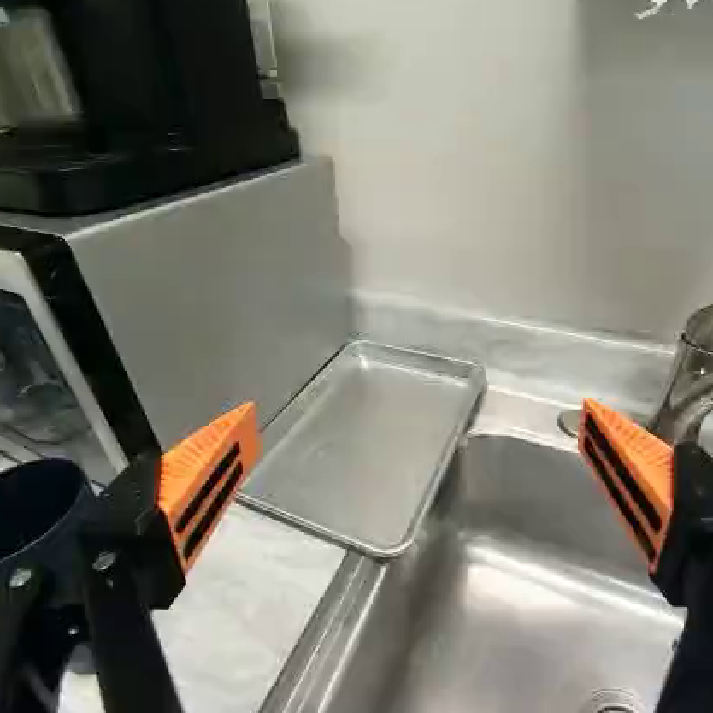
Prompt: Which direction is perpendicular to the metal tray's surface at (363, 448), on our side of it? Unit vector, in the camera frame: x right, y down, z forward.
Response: x=-0.10, y=-0.82, z=-0.56

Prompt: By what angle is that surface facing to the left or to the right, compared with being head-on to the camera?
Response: to the left by 8°

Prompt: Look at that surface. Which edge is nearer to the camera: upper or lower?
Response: the lower edge

